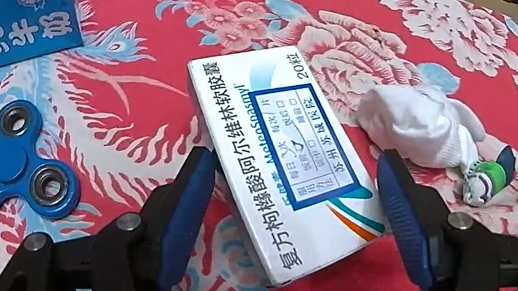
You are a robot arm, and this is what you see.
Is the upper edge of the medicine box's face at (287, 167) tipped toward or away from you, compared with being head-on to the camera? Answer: Away from me.
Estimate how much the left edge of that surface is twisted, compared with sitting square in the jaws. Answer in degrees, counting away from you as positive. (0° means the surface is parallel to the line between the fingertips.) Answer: -15
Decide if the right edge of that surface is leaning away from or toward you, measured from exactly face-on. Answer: Away from me.
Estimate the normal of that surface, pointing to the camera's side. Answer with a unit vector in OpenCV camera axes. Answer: [0.18, -0.39, -0.90]
